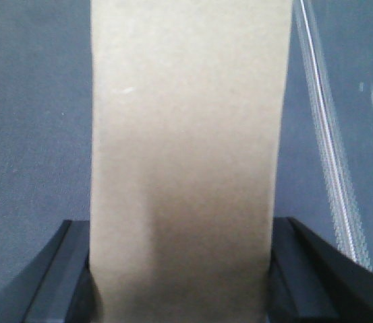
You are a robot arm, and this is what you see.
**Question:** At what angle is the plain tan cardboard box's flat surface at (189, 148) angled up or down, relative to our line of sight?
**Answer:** 7° down

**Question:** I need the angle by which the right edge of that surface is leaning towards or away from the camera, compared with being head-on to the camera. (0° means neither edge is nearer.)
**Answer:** 2° away

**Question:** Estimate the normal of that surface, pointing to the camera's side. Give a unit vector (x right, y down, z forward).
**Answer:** x=0.02, y=0.17, z=-0.99

